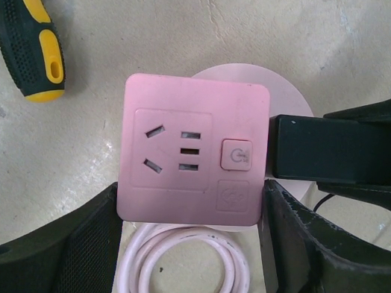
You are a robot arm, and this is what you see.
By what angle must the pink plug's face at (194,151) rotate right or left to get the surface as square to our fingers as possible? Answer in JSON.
{"turn": "left", "degrees": 7}
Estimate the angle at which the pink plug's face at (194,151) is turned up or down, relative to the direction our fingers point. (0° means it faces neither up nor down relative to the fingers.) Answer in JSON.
{"direction": "up", "degrees": 45}
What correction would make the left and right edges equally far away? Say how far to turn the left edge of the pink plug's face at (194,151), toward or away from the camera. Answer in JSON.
{"turn": "away", "degrees": 2}
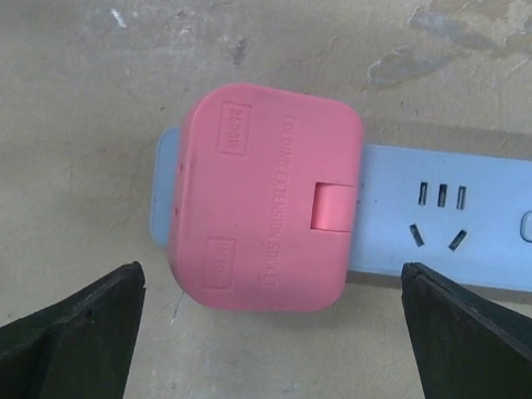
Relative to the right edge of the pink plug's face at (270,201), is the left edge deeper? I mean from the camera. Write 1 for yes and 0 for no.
0
